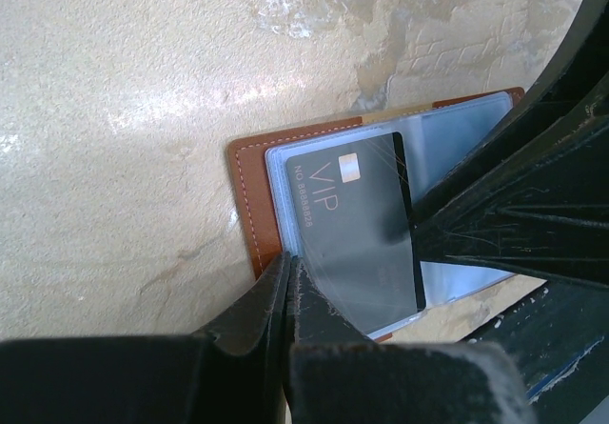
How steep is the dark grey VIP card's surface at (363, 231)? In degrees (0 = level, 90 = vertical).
5 deg

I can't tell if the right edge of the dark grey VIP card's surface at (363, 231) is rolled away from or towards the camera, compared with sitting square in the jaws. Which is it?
Away

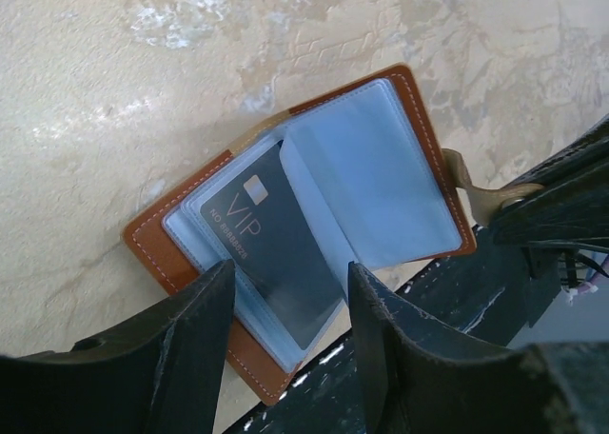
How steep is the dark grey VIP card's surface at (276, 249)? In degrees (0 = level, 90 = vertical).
5 deg

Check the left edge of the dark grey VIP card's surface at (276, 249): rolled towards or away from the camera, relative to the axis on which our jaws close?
Towards

